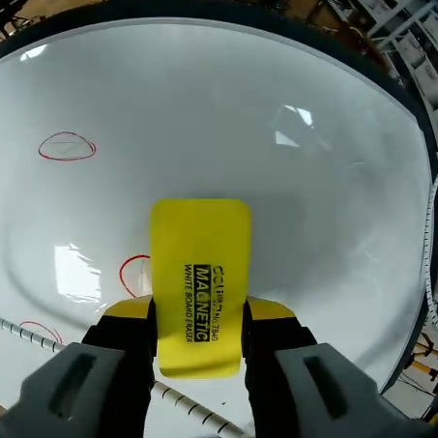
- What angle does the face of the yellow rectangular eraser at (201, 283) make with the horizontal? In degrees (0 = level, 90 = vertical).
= 4 degrees
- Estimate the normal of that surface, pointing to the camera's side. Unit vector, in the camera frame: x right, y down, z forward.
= x=0.12, y=0.00, z=-0.99
